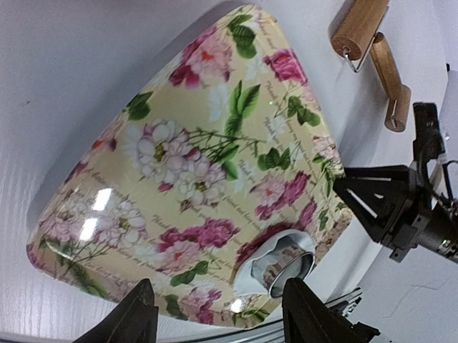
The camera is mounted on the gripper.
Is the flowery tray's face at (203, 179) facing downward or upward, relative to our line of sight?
down
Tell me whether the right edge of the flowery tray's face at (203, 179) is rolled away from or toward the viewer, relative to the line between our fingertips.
away
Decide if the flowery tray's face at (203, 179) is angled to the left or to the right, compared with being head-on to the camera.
right
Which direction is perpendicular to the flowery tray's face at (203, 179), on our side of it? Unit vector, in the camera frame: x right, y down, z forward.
[0.50, 0.38, -0.78]
